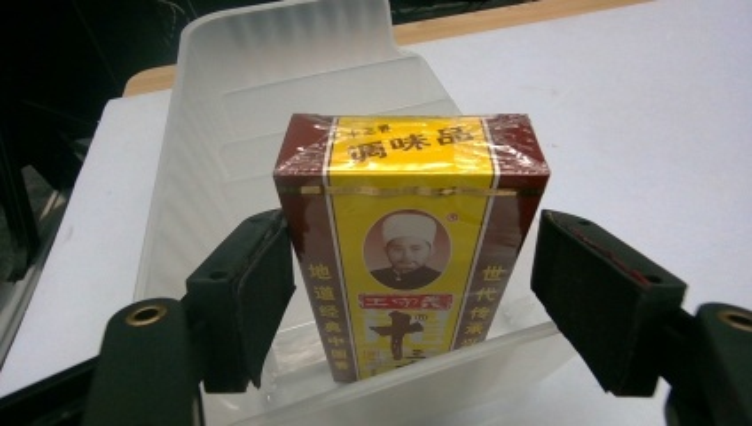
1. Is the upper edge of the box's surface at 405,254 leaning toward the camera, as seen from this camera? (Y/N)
Y
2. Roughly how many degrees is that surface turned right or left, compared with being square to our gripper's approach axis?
1° left.
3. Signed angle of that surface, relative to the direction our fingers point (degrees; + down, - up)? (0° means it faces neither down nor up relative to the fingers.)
24
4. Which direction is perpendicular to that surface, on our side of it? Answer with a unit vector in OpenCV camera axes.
(-0.02, 0.66, -0.75)
